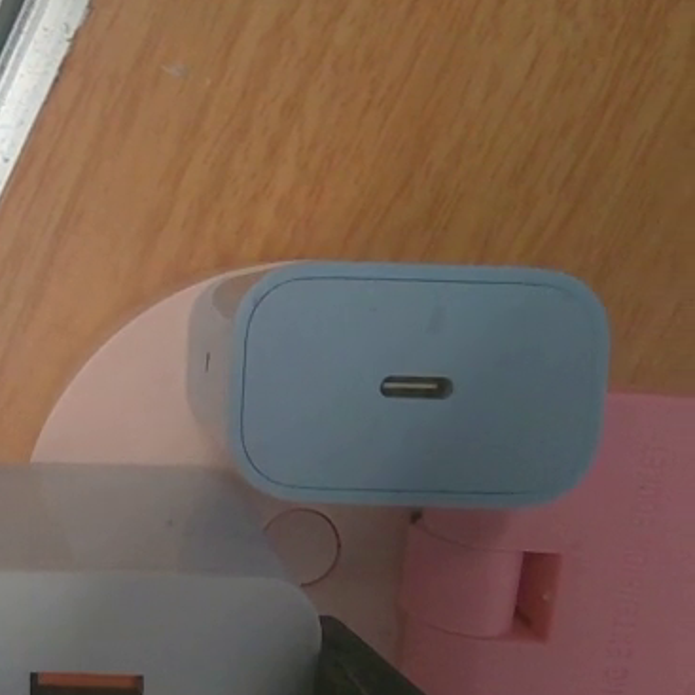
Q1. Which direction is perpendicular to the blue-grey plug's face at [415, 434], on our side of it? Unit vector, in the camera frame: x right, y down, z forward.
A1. [0.32, 0.11, -0.94]

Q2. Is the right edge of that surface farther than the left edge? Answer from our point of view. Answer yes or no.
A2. yes

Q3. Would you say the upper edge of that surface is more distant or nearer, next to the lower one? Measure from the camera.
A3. nearer

